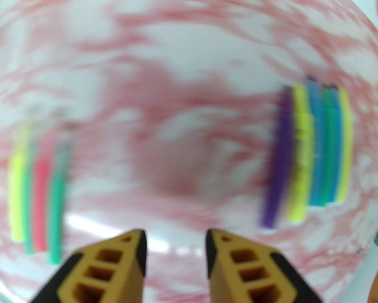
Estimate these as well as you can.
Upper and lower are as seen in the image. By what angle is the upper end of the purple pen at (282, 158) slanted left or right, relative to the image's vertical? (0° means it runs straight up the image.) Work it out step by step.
Ends: upper (287, 86); lower (267, 227)
Result: 8 deg right
